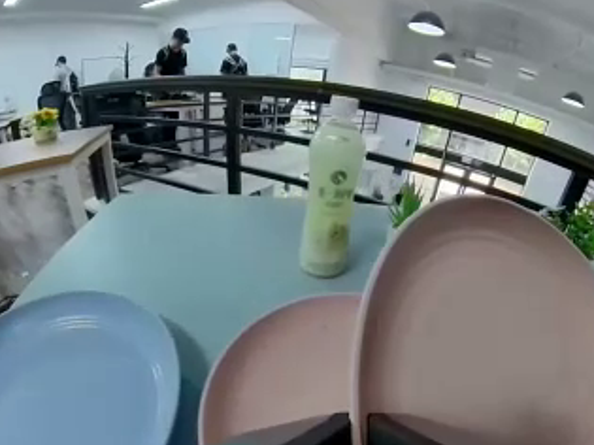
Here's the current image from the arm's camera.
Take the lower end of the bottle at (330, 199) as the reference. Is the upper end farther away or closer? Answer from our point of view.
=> Closer.
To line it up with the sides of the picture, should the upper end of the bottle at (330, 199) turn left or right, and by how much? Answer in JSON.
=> {"turn": "left", "degrees": 8}
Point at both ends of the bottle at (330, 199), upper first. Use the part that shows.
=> (341, 118) and (320, 276)
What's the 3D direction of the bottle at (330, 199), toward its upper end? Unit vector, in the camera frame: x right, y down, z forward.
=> [0.07, -0.91, -0.40]
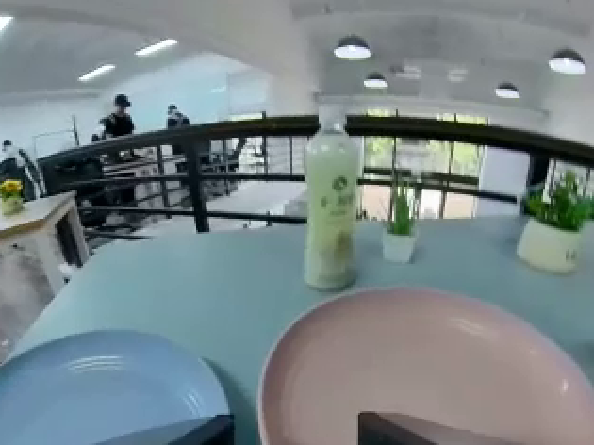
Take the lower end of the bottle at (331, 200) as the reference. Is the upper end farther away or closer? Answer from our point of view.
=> Closer.
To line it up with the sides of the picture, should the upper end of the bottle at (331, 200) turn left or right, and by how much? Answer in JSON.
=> {"turn": "left", "degrees": 2}
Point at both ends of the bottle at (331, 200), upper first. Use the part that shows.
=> (333, 106) and (327, 289)
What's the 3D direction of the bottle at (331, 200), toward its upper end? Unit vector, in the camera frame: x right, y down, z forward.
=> [0.00, -0.97, -0.23]
